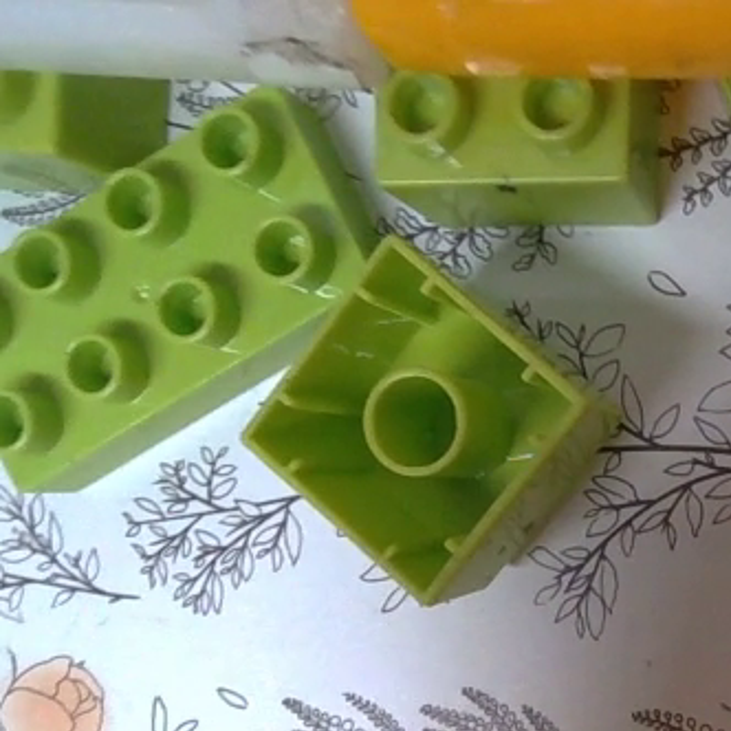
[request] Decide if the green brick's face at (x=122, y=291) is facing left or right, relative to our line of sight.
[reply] left
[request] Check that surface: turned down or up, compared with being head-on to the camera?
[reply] up
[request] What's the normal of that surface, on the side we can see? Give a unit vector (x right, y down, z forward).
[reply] (-0.49, -0.10, -0.87)
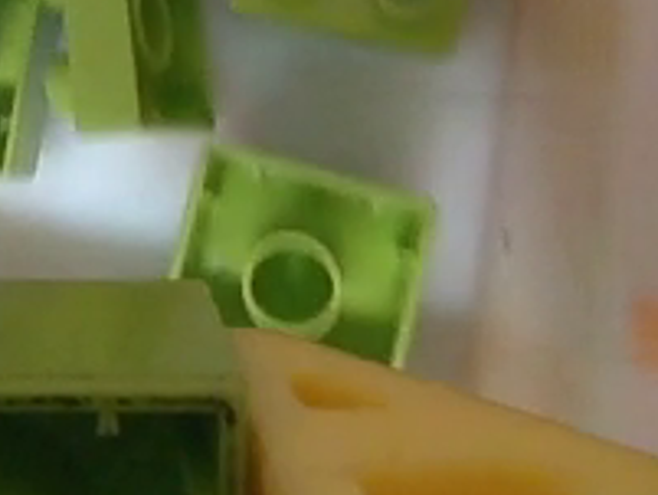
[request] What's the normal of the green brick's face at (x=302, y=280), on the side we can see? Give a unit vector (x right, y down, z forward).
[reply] (-0.06, 0.10, -0.99)
